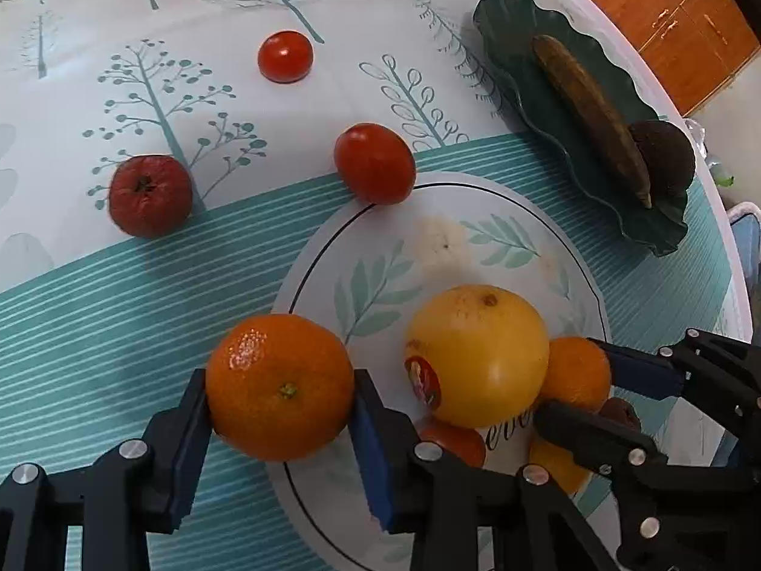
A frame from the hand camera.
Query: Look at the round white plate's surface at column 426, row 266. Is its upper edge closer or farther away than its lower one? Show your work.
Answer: Normal (right, down, forward): (0.33, -0.25, -0.91)
Result: farther away
